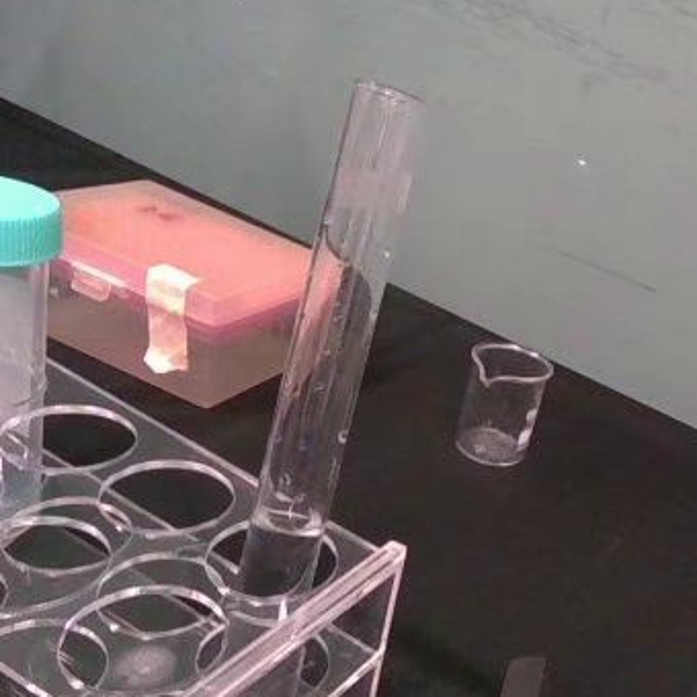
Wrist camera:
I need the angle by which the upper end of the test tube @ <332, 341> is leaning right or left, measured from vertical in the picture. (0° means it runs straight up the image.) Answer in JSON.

{"direction": "right", "degrees": 13}

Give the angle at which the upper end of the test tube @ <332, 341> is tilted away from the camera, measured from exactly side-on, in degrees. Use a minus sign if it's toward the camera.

-22

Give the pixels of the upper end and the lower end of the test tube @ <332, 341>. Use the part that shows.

<393, 89> and <272, 597>

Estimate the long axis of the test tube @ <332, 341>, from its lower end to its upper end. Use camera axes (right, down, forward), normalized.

[0.22, -0.91, -0.35]

